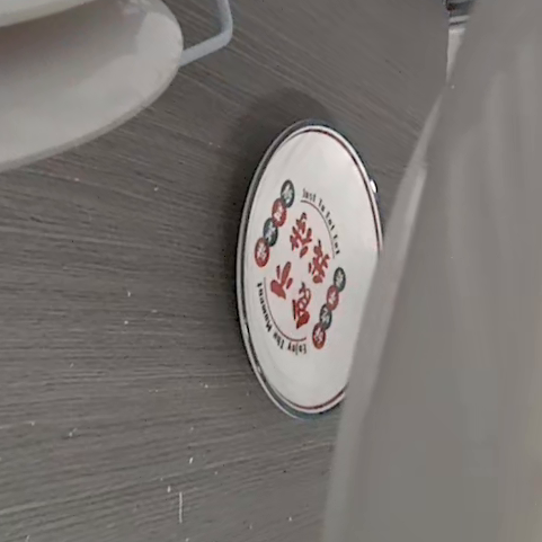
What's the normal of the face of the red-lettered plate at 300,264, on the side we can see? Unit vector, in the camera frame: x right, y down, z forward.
(0.83, 0.02, -0.56)
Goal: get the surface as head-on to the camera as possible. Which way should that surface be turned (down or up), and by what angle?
turn it up by 1°
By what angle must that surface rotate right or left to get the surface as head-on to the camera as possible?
turn it left by 58°
